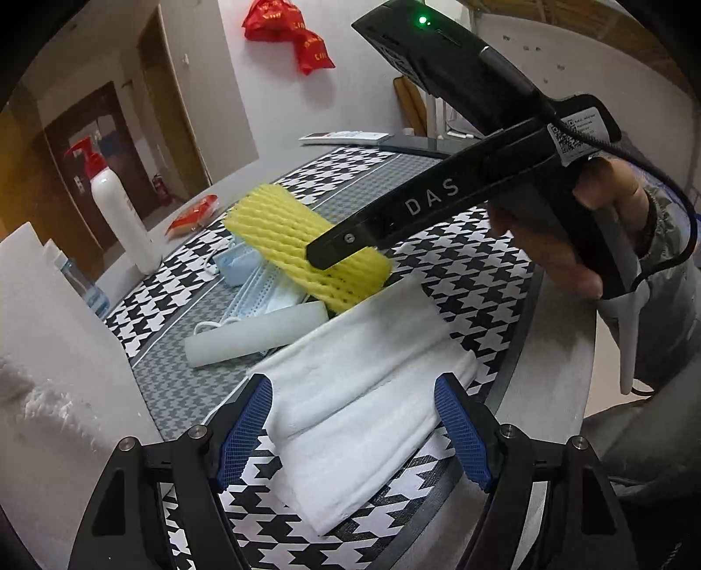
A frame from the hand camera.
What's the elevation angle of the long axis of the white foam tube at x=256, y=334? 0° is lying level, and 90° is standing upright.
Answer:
4 deg
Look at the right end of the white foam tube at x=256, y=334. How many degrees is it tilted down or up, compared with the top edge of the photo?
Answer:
17 deg up
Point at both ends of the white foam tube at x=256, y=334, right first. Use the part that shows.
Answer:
x=327, y=311 and x=186, y=356
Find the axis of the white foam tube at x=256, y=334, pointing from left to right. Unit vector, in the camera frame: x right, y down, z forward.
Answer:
(0.95, -0.30, -0.01)
